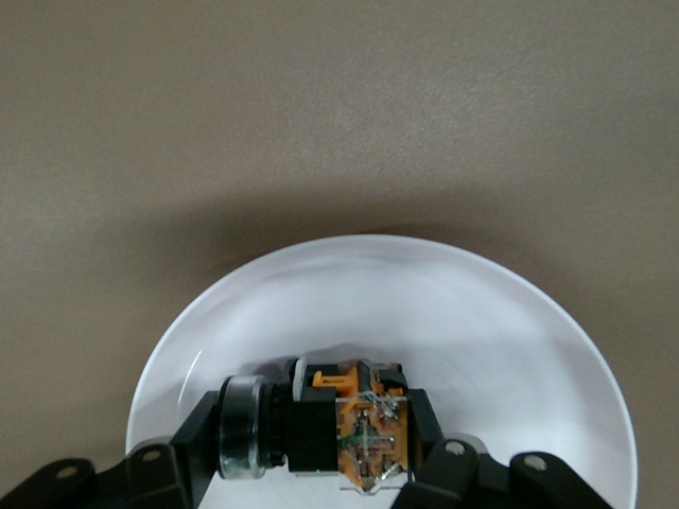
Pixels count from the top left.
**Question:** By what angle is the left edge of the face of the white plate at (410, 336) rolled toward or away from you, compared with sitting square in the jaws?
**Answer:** Away from me by 4 degrees.

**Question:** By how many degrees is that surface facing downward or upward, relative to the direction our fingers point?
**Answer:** Downward by 4 degrees.

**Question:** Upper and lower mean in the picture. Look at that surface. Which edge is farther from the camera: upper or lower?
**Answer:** The lower edge.

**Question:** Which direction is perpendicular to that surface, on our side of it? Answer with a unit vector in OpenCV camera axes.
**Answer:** [-0.06, 0.18, -0.98]

